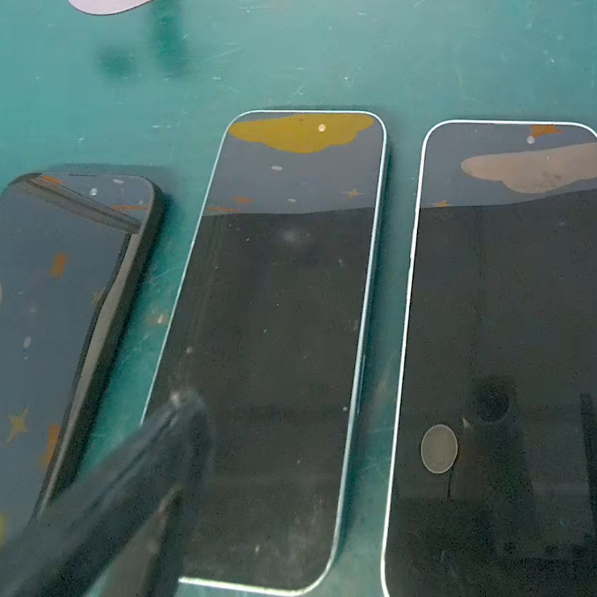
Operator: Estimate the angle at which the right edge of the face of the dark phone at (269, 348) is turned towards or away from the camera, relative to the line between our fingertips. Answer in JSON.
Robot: {"direction": "towards", "degrees": 5}
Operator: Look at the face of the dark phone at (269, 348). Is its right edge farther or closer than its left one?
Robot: closer
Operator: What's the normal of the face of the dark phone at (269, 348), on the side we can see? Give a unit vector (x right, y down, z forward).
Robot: [-0.32, -0.20, -0.93]
